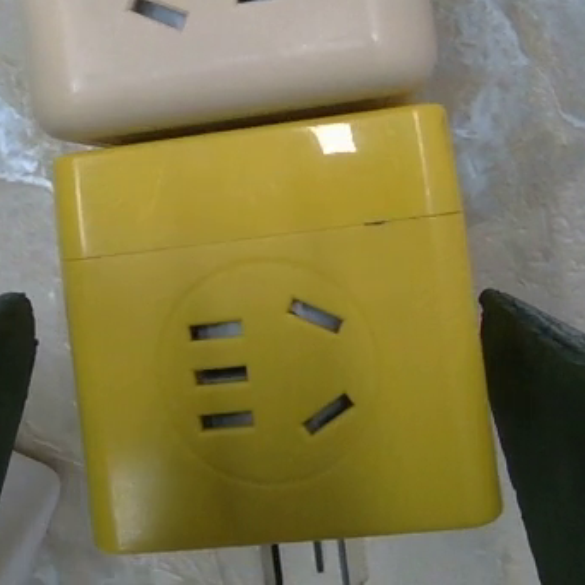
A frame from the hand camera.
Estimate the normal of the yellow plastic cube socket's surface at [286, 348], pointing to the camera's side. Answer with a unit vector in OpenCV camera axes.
[-0.06, 0.23, -0.97]

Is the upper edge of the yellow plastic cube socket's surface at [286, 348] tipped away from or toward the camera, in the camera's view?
toward

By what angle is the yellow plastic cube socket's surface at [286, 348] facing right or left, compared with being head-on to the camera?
4 degrees left

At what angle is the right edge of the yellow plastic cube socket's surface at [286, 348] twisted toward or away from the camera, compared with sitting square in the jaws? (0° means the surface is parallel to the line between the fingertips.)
5 degrees toward

